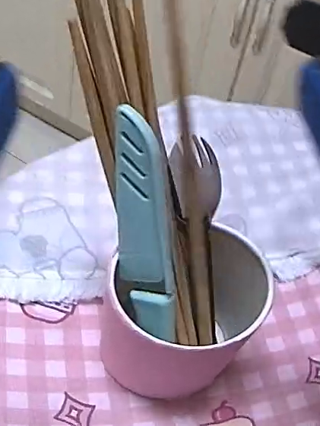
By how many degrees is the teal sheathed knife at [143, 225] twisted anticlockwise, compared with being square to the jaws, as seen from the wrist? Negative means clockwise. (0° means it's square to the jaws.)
3

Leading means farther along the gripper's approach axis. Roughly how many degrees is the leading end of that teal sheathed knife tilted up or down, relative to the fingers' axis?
74 degrees up

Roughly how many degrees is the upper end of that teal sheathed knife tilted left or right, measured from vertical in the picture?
4 degrees left

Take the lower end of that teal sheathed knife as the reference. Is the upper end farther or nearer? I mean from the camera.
nearer

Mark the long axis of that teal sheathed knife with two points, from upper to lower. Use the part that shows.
[135, 104] and [152, 343]

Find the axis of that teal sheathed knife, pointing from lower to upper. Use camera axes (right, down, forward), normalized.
[-0.04, -0.85, -0.53]

